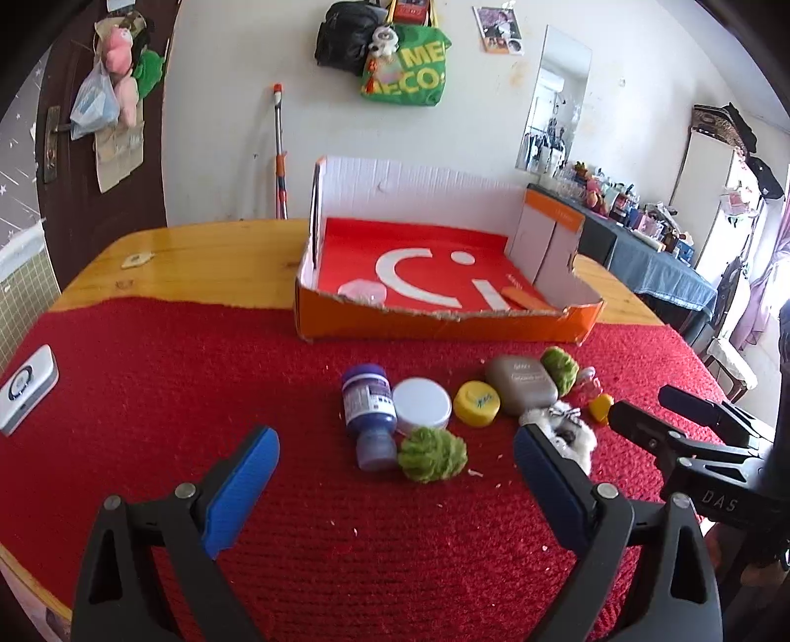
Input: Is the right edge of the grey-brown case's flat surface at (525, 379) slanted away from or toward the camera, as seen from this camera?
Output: Away from the camera
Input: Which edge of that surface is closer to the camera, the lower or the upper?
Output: The lower edge
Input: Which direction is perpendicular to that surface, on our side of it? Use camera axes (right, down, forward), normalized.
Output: (0.15, -0.78, -0.61)
